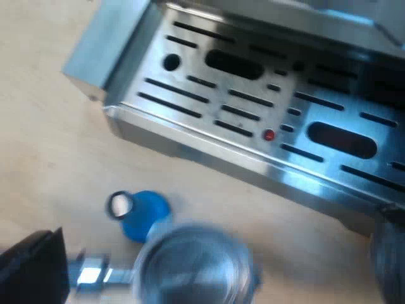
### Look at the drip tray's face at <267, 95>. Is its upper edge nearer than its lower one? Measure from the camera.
No

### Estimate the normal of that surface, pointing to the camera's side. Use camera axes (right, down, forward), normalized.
(-0.20, -0.31, -0.93)

